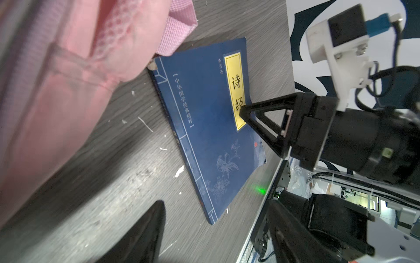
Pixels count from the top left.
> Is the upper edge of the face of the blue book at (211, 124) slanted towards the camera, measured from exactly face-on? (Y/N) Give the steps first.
Normal (right, down, forward): (0.68, 0.14, -0.72)
Result: Y
